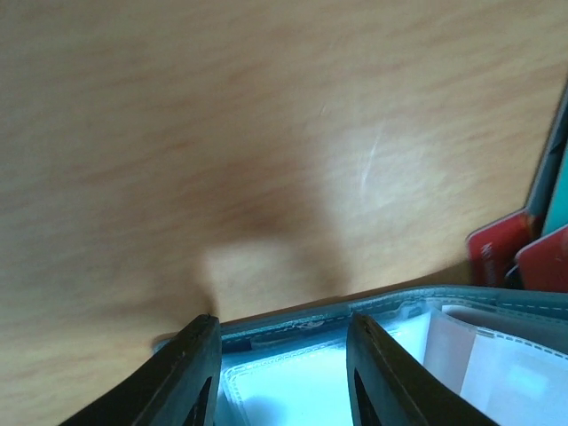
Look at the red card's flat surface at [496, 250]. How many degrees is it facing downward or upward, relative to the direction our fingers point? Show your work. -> Normal (right, down, forward): (0.12, 0.52, -0.85)
Fingers: (0.01, -0.44, 0.90)
Result: Downward by 5°.
